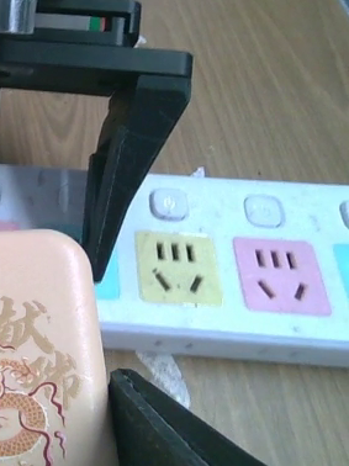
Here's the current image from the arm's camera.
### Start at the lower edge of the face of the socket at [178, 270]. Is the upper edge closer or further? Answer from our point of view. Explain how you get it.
Normal (right, down, forward): x=0.33, y=-0.47, z=-0.81
Result: further

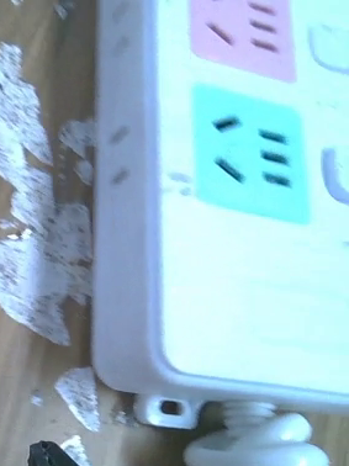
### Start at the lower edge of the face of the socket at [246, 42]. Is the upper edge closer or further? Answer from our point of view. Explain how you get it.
Normal (right, down, forward): x=0.59, y=-0.37, z=-0.71
Result: further

